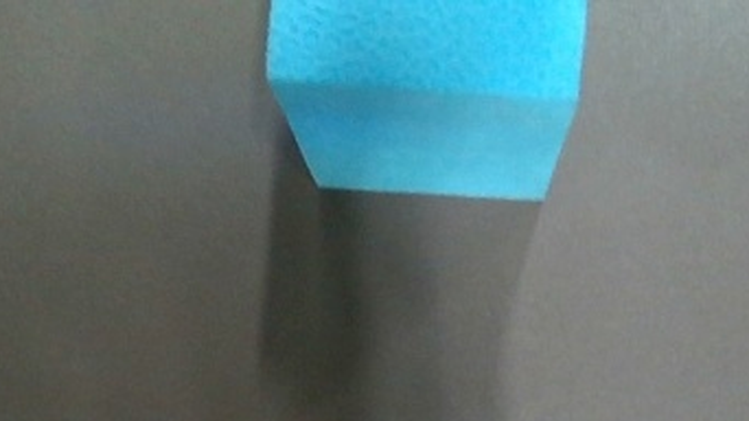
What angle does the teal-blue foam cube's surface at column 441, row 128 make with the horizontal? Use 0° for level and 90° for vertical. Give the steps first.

Normal (right, down, forward): [-0.07, 0.94, -0.34]
Up: [-0.10, -0.29, -0.95]
Result: 87 degrees.

